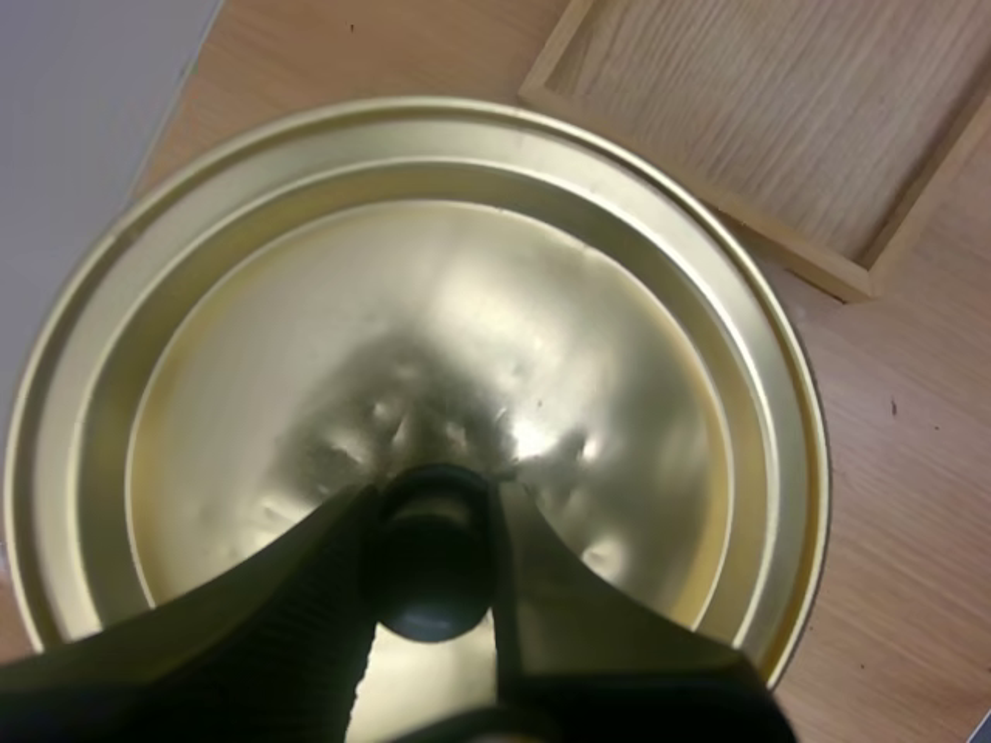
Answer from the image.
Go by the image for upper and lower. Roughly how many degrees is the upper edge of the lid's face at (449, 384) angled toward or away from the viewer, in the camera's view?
6 degrees toward the viewer
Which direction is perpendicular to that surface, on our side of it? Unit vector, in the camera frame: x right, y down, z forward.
x=0.00, y=0.09, z=-1.00
